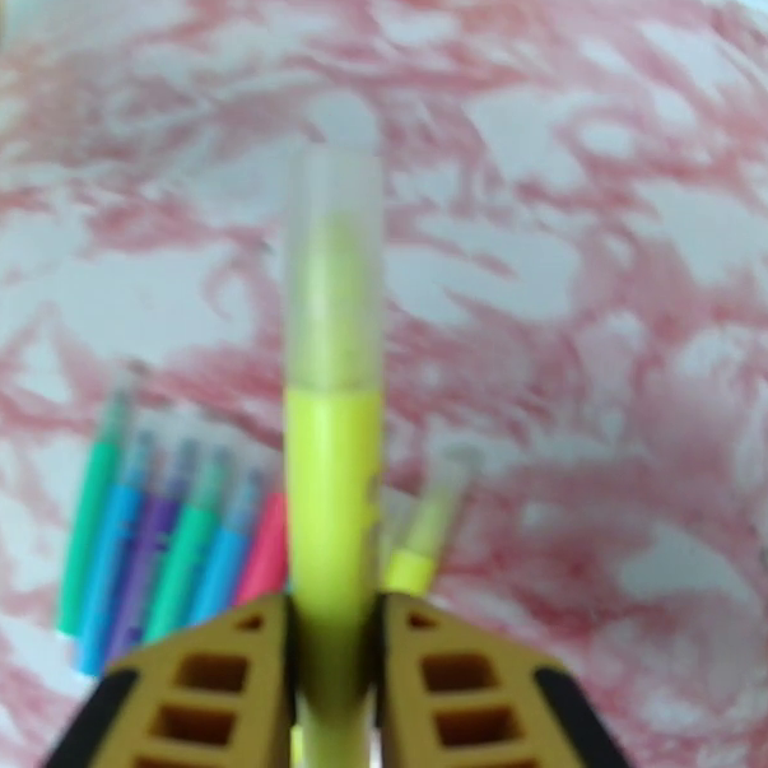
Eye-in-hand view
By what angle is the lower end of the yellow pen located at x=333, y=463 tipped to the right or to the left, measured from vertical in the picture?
0°.
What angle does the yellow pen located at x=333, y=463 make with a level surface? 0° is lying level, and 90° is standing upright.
21°.
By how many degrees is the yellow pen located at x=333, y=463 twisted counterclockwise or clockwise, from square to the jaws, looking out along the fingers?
CW by 1°.
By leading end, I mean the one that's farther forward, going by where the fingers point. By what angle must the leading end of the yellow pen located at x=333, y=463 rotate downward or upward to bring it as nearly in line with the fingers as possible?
Turn it down by 66°.
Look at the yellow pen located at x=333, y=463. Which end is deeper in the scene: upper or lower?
Lower.
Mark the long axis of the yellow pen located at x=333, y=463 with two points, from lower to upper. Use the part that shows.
x=331, y=767 and x=336, y=147
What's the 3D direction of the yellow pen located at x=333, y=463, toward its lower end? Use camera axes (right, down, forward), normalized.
(-0.01, 1.00, 0.10)
